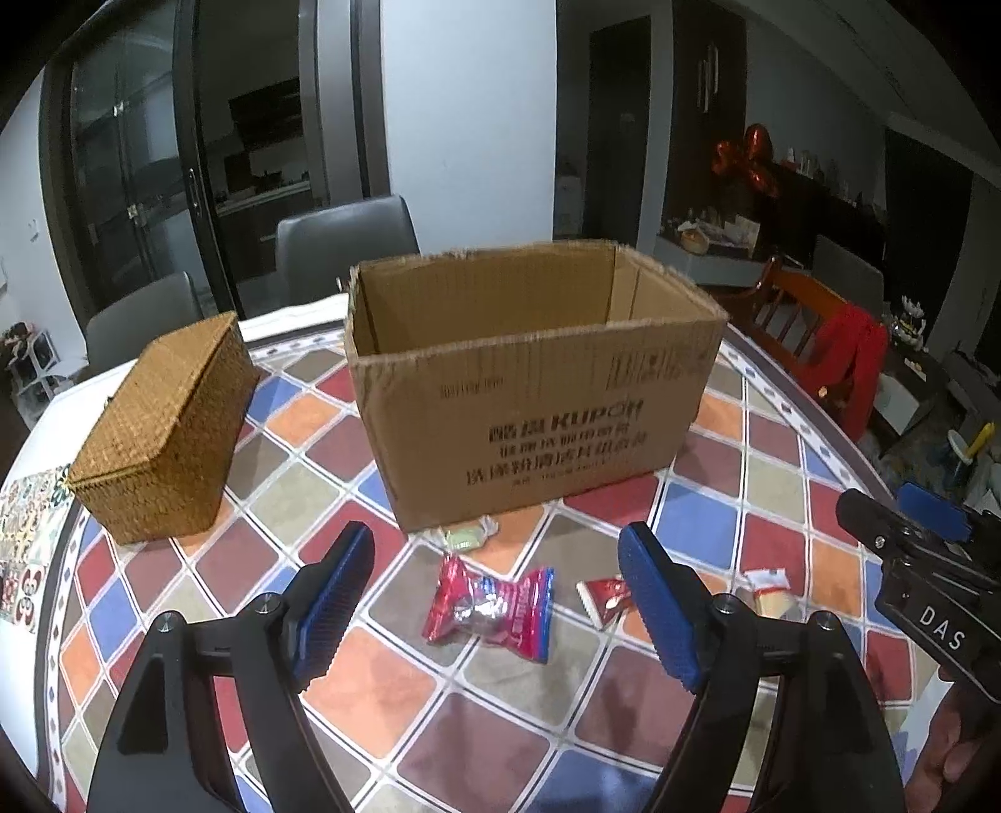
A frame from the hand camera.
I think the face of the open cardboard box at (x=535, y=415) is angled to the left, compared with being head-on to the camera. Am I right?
No
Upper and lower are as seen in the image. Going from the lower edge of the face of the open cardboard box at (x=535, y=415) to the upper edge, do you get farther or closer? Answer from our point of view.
Closer
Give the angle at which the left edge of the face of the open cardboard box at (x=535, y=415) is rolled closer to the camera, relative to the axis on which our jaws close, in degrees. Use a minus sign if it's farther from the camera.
15
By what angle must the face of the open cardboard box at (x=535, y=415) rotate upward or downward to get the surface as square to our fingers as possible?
Turn it 29° up
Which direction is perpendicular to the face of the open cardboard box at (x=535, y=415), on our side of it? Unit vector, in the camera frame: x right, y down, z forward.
(0.27, 0.64, -0.72)
